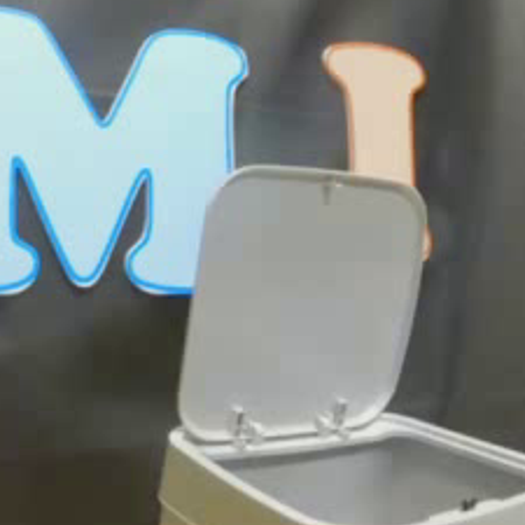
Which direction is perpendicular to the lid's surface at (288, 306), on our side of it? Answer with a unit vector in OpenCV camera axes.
[0.57, 0.16, -0.81]
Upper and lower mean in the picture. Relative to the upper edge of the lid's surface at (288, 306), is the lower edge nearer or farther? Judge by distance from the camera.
Farther.
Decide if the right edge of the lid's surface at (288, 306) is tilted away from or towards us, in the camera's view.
Away from us.
